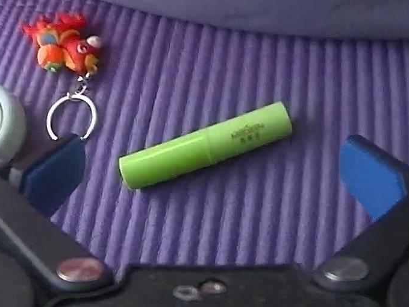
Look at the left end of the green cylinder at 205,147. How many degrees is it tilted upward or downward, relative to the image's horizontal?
19 degrees down
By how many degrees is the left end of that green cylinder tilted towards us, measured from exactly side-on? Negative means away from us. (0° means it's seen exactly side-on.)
-3
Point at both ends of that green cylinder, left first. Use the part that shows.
120,174 and 289,116
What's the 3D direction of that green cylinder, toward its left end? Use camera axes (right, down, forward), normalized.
[-0.94, 0.33, 0.06]
